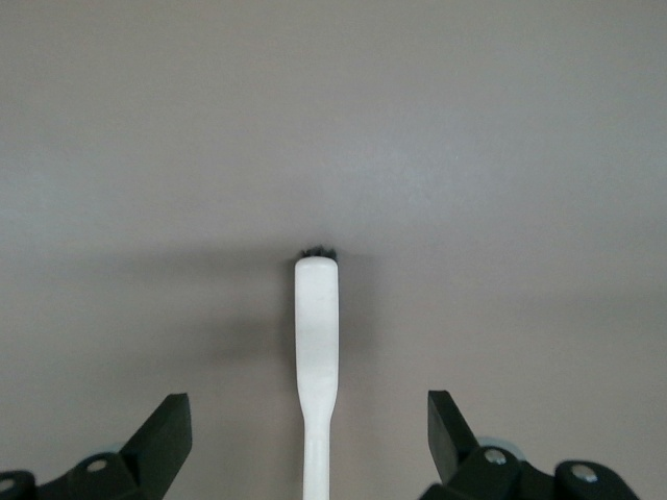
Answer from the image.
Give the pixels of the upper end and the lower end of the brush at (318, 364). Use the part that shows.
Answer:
(318, 247) and (318, 499)
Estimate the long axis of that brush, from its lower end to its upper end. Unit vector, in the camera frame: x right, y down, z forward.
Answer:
[0.00, -1.00, -0.08]
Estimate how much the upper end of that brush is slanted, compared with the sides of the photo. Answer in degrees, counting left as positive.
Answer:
0
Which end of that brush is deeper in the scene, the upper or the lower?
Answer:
lower
